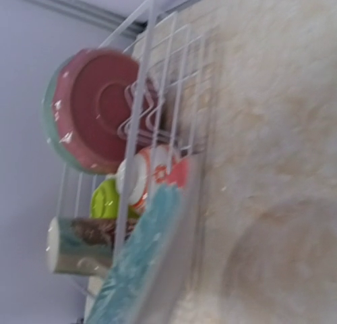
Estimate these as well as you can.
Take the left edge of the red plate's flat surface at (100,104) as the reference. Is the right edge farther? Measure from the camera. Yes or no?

Yes.

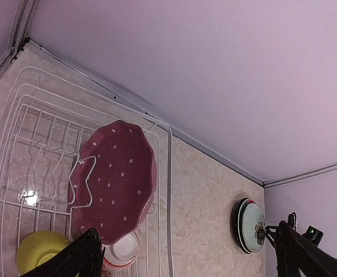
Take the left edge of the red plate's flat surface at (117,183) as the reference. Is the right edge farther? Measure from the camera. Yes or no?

No.

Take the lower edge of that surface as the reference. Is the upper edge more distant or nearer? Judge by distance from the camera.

More distant.

